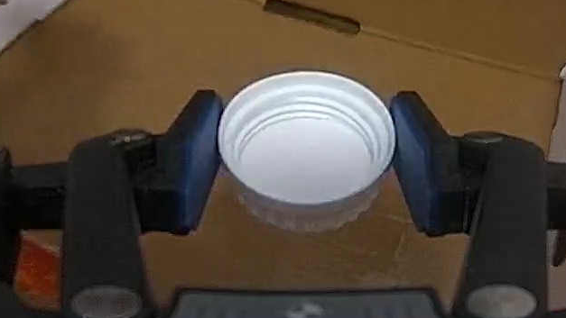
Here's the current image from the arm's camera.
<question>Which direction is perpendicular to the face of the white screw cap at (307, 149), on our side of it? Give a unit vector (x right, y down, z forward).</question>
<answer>[-0.04, -0.53, -0.85]</answer>
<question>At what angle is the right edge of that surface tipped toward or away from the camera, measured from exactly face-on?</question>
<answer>1° toward the camera</answer>
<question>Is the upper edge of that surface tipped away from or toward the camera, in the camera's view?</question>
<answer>Away from the camera</answer>
